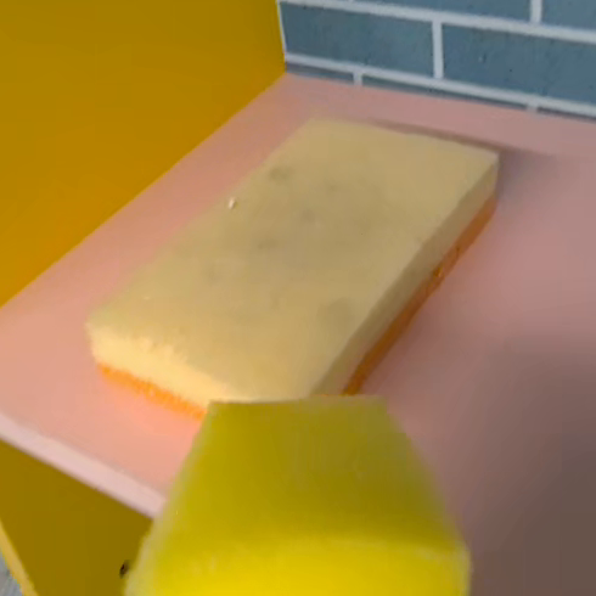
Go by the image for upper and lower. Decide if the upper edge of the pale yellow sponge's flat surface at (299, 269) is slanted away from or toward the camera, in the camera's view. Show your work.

Normal (right, down, forward): (-0.11, -0.77, -0.62)
Result: Away

